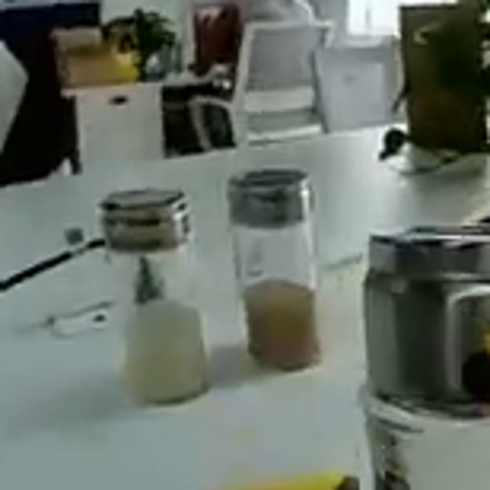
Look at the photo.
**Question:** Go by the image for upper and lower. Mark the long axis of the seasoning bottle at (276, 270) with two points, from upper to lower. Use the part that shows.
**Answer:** (272, 171) and (284, 369)

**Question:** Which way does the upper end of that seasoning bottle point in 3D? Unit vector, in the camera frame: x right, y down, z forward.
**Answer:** x=-0.06, y=-0.95, z=-0.30

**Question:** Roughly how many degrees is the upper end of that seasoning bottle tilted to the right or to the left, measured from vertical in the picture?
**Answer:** To the left by 4 deg

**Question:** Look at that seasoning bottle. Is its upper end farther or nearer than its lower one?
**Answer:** Nearer

